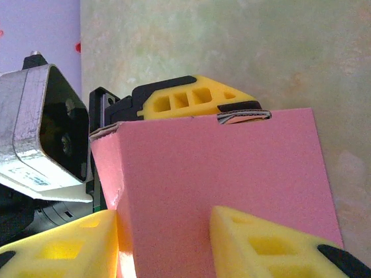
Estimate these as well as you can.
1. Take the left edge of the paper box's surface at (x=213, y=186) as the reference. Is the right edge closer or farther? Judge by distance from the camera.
Farther.
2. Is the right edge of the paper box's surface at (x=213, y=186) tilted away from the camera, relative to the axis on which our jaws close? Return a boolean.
True
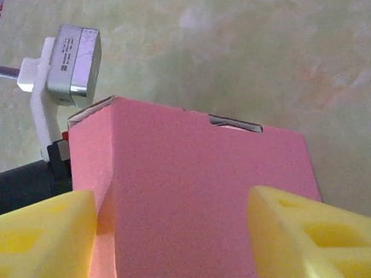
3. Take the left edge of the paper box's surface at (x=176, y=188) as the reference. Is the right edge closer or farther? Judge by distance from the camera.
Farther.
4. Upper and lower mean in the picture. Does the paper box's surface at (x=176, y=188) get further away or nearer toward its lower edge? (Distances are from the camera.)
Nearer.
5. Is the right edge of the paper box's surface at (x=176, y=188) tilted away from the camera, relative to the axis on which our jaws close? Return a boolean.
True
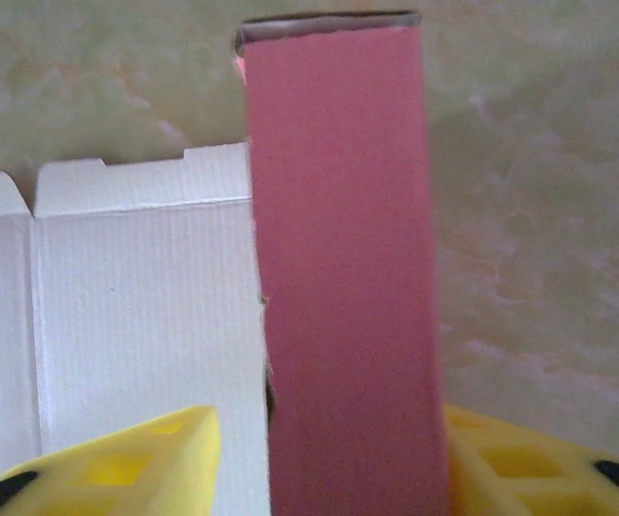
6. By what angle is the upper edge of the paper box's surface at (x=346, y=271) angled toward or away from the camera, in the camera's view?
0 degrees.
